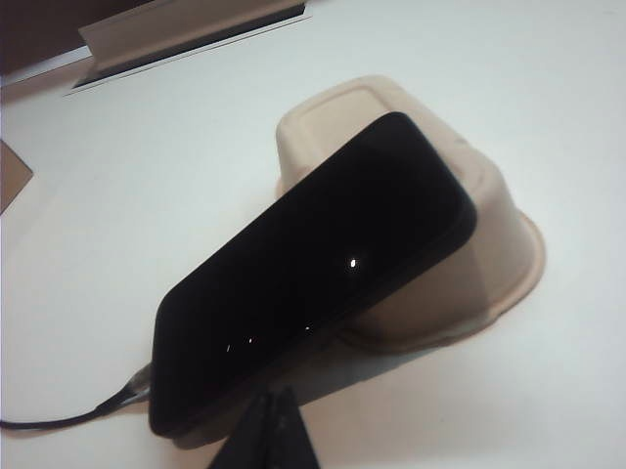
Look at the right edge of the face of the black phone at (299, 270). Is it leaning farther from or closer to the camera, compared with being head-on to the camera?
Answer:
closer
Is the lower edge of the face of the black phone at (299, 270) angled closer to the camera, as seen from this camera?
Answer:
yep
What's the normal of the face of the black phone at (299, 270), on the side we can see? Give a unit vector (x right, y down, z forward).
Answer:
(-0.59, -0.46, -0.67)
